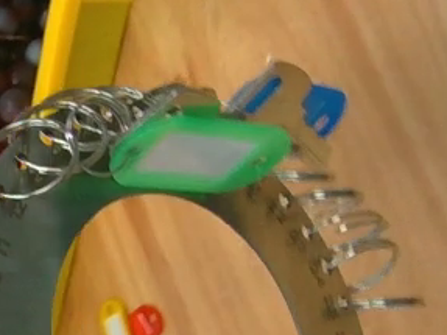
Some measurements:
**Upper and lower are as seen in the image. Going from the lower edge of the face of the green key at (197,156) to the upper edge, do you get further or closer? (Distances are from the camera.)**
closer

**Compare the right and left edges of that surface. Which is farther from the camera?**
right

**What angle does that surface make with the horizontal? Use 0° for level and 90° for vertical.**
66 degrees

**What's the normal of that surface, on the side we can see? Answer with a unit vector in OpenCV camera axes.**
(0.34, 0.59, -0.73)

